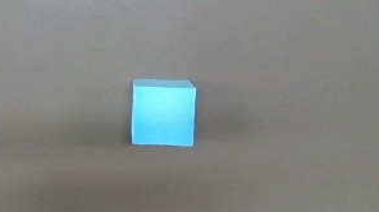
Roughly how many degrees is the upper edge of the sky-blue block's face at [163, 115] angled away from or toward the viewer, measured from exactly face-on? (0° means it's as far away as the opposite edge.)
toward by 13°
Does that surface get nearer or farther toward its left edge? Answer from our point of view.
nearer
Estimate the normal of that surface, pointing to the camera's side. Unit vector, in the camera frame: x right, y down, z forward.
[0.20, 0.20, -0.96]
